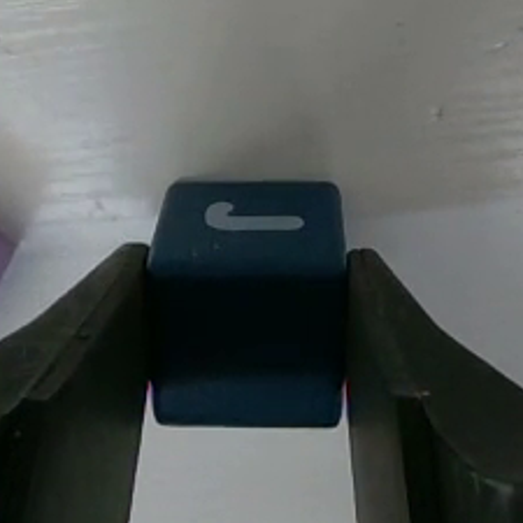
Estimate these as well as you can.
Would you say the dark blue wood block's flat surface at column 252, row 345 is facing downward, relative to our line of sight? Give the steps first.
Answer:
Normal (right, down, forward): x=-0.05, y=0.46, z=-0.89
Result: Yes
